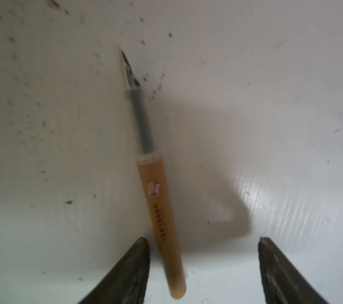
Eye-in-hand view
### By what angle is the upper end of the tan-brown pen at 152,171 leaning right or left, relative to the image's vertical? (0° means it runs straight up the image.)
12 degrees left

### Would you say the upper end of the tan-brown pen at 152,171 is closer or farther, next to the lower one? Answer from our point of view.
closer

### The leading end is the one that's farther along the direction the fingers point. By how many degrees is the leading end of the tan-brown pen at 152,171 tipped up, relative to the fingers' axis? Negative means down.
74

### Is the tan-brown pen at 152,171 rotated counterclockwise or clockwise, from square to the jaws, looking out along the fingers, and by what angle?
10 degrees counterclockwise

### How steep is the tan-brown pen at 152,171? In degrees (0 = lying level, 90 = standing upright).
5 degrees

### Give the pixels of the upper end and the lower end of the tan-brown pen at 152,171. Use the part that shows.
125,50 and 180,298

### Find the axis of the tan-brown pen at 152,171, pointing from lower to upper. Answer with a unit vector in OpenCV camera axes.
[-0.20, -0.97, -0.14]

